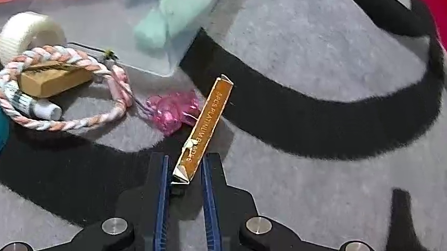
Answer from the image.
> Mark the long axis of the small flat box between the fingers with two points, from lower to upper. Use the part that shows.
(173, 192) and (227, 77)
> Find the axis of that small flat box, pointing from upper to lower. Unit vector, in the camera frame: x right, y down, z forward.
[-0.35, 0.82, -0.46]
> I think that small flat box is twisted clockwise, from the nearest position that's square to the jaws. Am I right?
yes
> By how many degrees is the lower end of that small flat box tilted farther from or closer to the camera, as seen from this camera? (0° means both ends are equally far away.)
25 degrees closer
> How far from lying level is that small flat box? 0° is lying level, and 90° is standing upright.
4 degrees
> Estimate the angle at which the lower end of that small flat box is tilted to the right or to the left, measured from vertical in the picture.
25 degrees left
